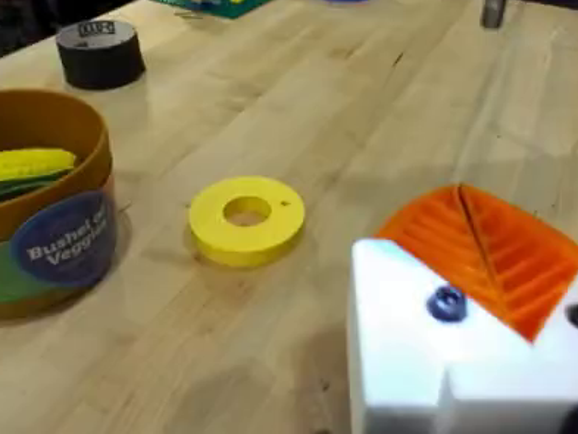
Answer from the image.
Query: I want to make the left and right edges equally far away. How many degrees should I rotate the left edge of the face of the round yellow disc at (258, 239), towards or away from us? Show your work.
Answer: Normal (right, down, forward): (0.00, -0.75, -0.66)
Result: Turn it towards us by 3°
